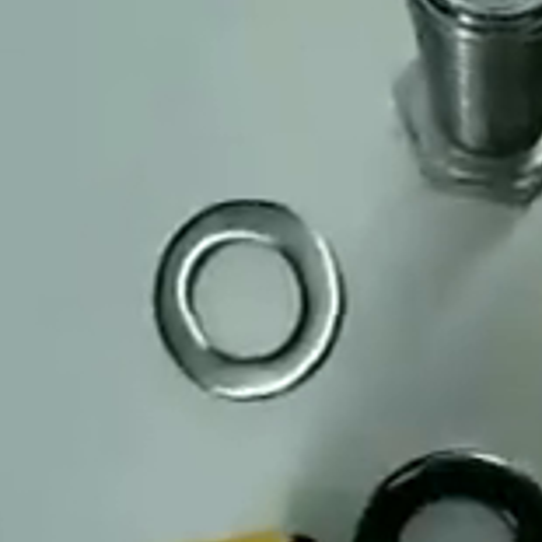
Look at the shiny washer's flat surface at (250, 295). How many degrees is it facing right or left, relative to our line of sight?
Left by 18°.
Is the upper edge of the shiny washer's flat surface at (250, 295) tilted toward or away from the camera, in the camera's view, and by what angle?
Away by 2°.
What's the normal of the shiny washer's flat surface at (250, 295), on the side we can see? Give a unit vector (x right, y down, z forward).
(-0.28, -0.06, -0.96)
